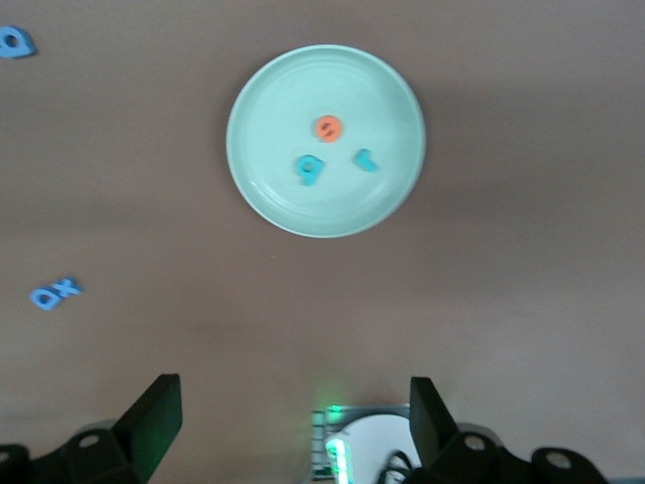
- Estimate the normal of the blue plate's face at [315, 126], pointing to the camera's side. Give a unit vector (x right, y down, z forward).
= (0.06, 0.50, -0.86)
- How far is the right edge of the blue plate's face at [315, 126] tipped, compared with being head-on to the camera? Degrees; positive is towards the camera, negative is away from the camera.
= -3
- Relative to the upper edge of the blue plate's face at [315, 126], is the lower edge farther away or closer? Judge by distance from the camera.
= farther away
